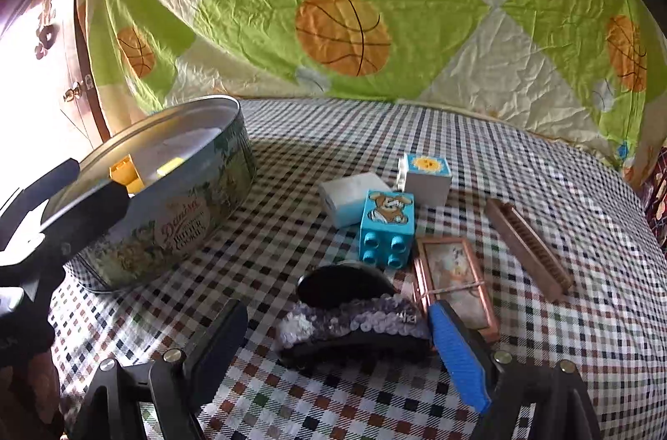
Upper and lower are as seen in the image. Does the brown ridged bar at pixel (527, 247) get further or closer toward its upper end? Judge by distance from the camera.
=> further
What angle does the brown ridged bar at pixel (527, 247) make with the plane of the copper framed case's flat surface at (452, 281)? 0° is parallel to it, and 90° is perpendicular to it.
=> 0°
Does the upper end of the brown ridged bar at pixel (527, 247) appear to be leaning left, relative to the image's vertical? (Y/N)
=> Y
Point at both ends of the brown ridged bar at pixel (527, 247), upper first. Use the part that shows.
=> (488, 198) and (560, 299)
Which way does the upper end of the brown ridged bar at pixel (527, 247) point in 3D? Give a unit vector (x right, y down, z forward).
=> (-0.18, -0.66, 0.73)
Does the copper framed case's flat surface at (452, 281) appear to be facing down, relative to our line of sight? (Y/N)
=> N
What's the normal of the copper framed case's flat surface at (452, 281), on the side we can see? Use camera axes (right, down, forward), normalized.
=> (-0.06, -0.73, -0.68)
